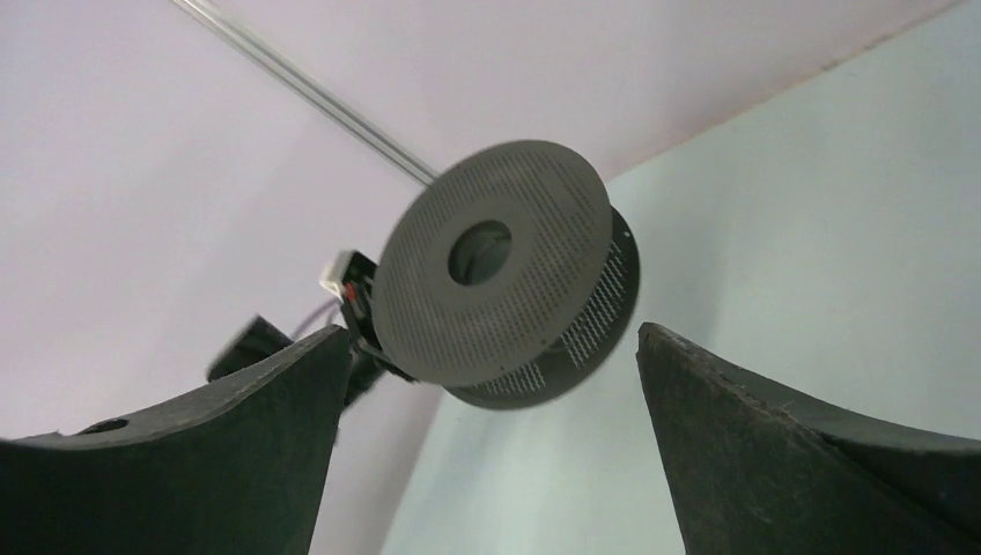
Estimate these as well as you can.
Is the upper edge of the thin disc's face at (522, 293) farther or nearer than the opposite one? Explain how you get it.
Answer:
Normal (right, down, forward): x=-0.52, y=-0.42, z=-0.75
Result: farther
